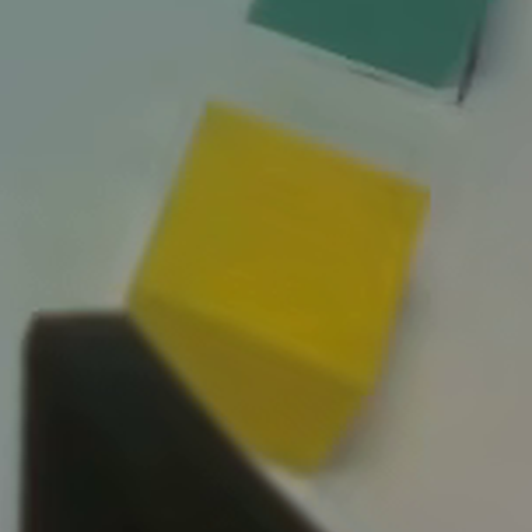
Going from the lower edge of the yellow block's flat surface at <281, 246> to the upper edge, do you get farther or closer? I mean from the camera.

Farther

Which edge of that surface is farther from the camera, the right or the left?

Right

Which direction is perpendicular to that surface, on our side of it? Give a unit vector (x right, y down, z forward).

(0.25, -0.43, -0.87)

